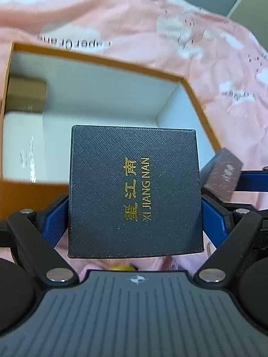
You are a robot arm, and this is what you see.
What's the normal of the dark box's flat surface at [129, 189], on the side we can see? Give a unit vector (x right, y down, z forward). x=0.11, y=-0.18, z=-0.98
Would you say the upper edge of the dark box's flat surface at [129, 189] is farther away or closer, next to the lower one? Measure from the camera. Farther away
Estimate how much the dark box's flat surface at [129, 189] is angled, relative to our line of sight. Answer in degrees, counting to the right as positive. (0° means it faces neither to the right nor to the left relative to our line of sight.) 6
